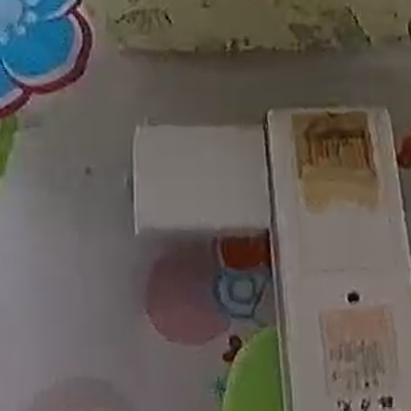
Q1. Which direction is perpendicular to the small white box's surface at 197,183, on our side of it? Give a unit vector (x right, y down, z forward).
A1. x=-0.08, y=-0.17, z=-0.98

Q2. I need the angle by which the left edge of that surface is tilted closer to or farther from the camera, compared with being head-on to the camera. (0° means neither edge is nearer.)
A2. farther by 5°

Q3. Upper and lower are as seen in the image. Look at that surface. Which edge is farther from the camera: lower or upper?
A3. upper

